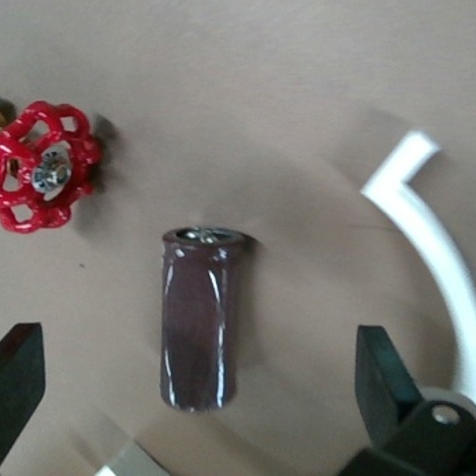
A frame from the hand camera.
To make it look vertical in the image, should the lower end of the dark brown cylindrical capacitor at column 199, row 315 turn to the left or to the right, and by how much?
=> turn it 2 degrees to the right
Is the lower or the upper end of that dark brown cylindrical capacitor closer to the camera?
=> the upper end
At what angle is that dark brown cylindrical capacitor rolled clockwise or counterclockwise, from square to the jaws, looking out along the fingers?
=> 3 degrees clockwise
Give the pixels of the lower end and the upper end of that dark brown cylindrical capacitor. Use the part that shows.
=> column 196, row 411 and column 202, row 226
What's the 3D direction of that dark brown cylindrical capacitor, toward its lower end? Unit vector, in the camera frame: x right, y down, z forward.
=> x=-0.04, y=0.98, z=0.18
